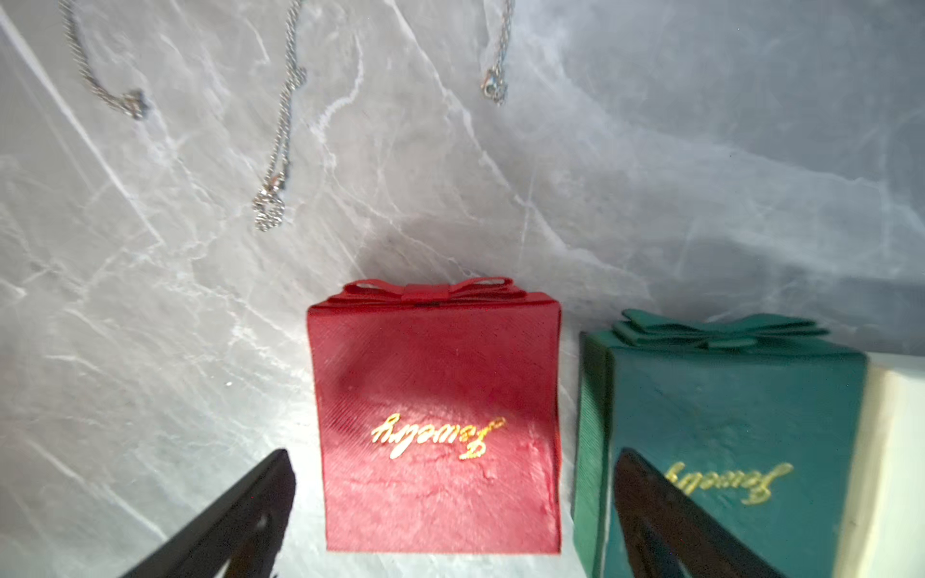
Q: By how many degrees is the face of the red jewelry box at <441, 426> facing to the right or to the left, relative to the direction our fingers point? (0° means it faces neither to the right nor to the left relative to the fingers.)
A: 1° left
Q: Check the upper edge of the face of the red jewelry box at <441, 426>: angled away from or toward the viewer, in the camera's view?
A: Toward
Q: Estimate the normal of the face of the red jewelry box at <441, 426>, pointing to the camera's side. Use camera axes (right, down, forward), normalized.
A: [0.01, 0.13, -0.99]
